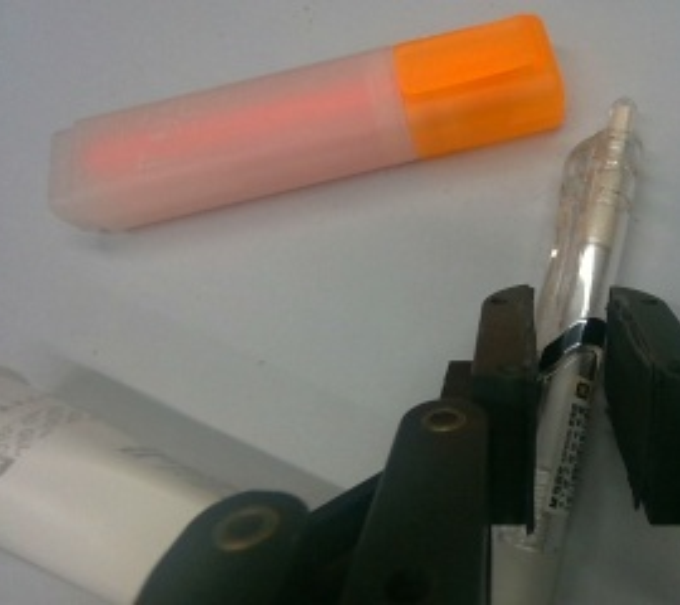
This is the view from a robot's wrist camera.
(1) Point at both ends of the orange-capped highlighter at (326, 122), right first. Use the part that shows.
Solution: (559, 68) and (40, 188)
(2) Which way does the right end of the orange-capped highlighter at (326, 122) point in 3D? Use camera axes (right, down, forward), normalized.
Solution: (0.92, -0.22, -0.31)
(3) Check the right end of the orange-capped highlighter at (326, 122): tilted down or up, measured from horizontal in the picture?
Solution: Up
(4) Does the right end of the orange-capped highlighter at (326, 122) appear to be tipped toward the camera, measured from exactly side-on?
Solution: Yep
